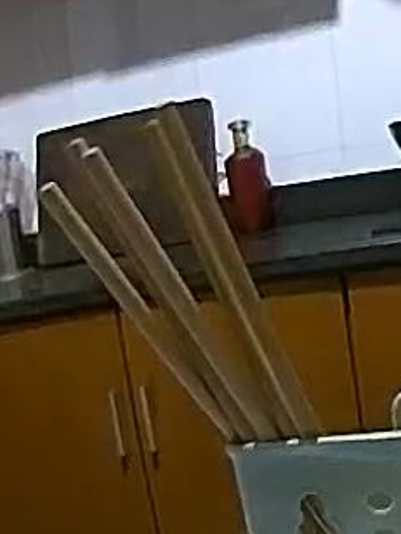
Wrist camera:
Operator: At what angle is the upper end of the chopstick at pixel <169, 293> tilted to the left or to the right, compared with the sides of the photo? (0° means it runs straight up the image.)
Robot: To the left by 31°
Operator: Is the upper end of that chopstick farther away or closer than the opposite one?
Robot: Closer
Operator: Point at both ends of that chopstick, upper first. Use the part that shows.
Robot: <81, 141> and <262, 444>
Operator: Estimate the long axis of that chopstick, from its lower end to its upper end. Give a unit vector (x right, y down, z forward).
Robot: (-0.49, -0.82, -0.30)
